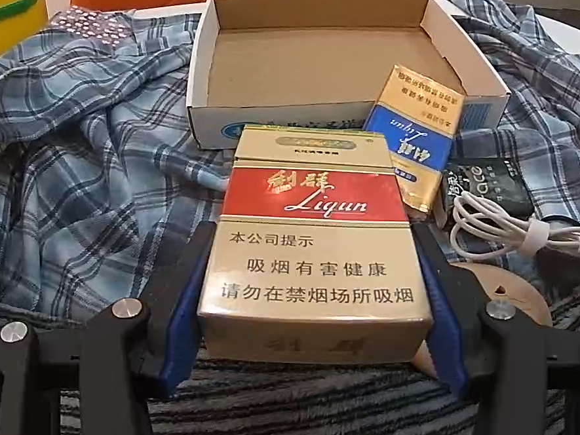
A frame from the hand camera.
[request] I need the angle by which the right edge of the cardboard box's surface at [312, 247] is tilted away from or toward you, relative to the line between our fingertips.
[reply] Away by 4 degrees
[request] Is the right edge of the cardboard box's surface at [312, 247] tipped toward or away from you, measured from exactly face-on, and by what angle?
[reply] Away by 6 degrees
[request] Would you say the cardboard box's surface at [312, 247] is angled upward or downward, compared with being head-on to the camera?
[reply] Up
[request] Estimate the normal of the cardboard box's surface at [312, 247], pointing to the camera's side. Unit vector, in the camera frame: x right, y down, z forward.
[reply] [0.05, -0.72, -0.69]
